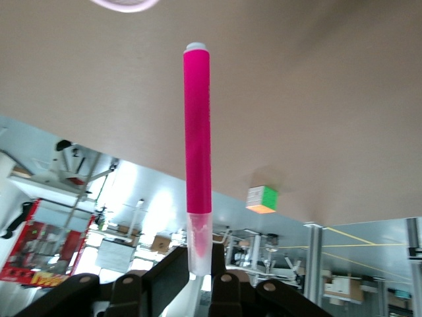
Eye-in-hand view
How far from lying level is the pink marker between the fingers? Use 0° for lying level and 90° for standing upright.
59°.
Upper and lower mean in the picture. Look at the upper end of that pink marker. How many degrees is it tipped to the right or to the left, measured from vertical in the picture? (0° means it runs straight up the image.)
To the left by 1°.
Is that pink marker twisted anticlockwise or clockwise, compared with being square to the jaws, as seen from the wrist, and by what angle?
0°.
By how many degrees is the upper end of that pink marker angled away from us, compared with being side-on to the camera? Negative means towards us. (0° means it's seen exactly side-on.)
-3
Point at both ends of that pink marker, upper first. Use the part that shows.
(195, 43) and (200, 275)
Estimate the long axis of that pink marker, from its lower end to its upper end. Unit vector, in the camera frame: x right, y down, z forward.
[-0.02, -1.00, -0.05]
